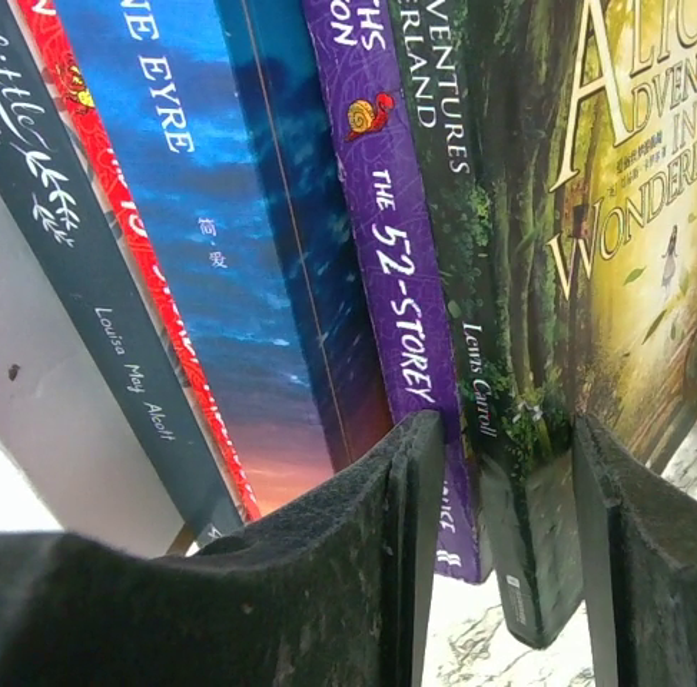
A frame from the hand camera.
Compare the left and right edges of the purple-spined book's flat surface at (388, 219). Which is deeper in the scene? Left
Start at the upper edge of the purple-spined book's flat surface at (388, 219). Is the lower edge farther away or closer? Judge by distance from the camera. Farther away
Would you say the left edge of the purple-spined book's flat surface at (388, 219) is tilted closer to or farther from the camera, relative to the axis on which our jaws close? Farther
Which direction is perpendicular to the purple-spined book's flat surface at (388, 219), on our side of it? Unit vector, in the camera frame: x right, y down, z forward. [-0.53, 0.57, -0.63]
